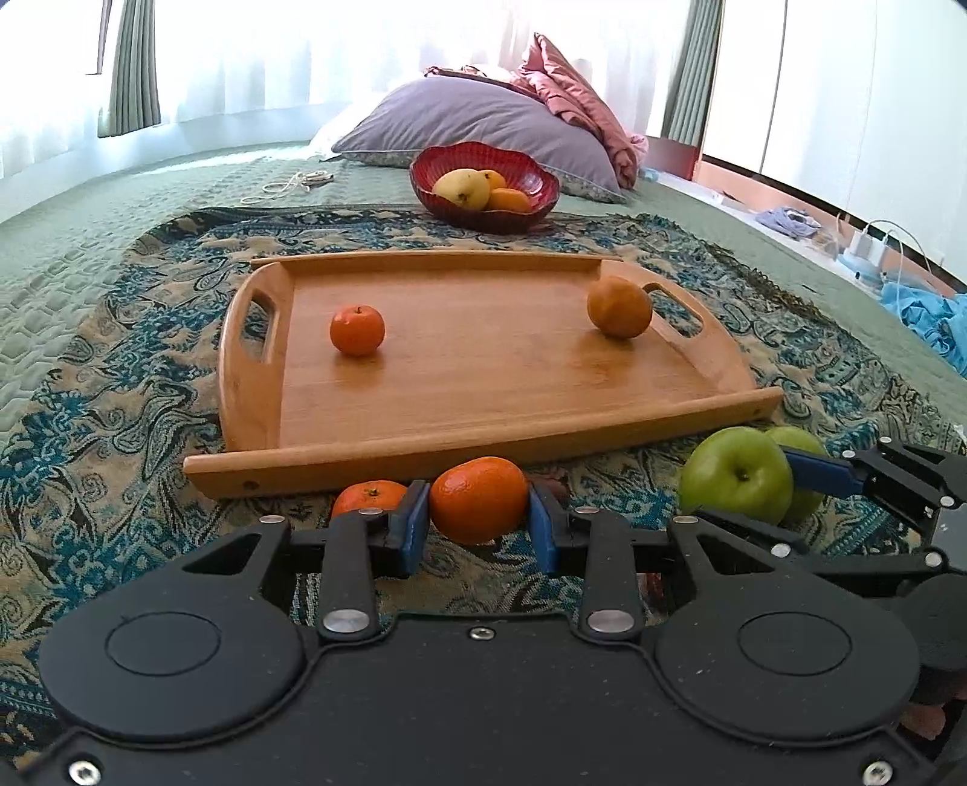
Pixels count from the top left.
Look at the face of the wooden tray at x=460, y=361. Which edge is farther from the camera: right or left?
Right
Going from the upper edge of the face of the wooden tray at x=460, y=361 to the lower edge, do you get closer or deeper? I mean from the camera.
Closer
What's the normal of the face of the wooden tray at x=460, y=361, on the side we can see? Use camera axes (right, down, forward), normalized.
(0.12, -0.78, -0.61)
